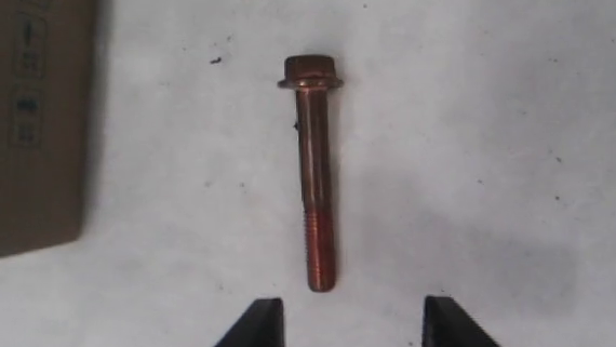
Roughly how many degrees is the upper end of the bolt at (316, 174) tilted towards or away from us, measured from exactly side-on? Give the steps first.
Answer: Ends: upper (308, 55); lower (323, 291)
Axis, lower to upper (right, down, forward): (-0.06, -0.99, -0.10)
Result: Towards by 6°.
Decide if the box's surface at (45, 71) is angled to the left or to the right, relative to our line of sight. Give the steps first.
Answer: Normal (right, down, forward): (0.95, 0.04, -0.32)
Result: Right.
